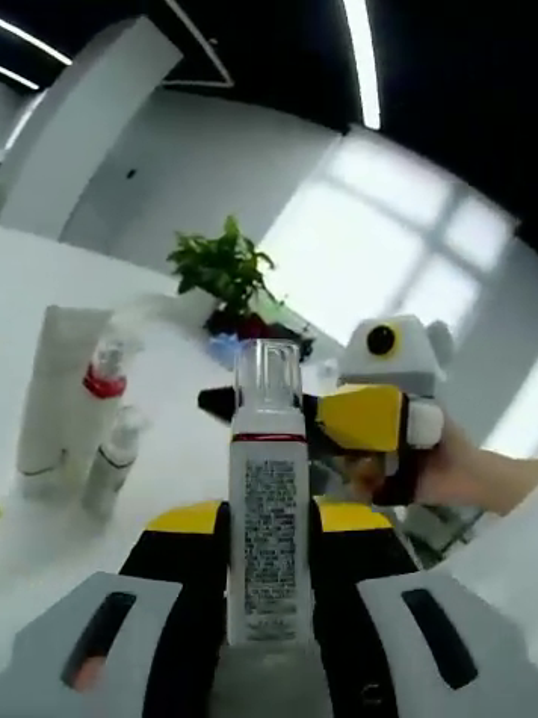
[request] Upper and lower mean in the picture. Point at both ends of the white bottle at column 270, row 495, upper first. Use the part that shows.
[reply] column 270, row 340 and column 268, row 646
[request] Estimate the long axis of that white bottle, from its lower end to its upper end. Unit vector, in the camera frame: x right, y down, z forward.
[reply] (0.00, -0.86, 0.52)
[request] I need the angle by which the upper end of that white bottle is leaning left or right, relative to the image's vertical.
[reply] 0 degrees
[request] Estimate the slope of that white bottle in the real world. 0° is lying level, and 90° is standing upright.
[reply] 36 degrees
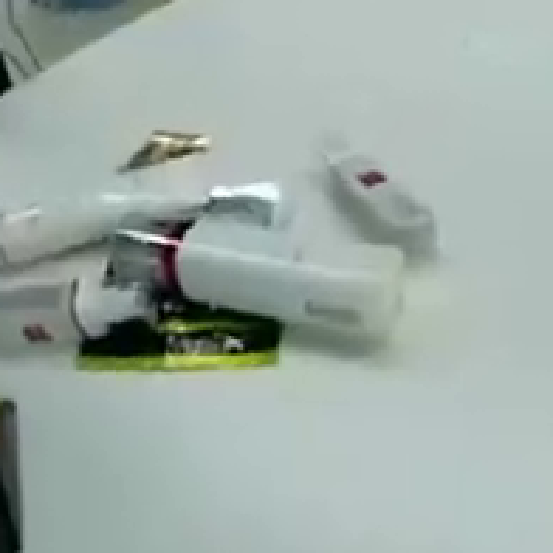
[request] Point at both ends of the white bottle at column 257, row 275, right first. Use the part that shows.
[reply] column 401, row 303 and column 115, row 241
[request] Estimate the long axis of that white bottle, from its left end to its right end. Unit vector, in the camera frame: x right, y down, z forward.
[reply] (0.91, 0.19, -0.36)
